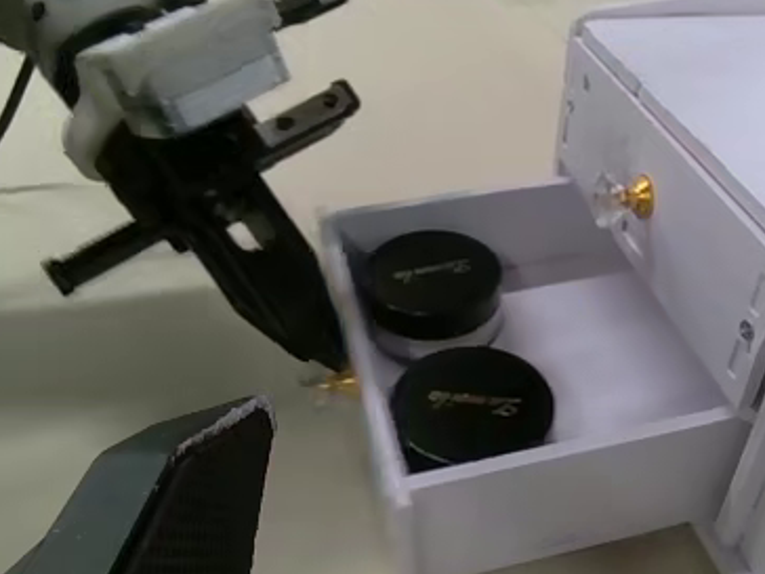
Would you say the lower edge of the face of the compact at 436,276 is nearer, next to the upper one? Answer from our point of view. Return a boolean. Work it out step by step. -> Normal (right, down, forward): (-0.02, -0.70, -0.71)
Result: True
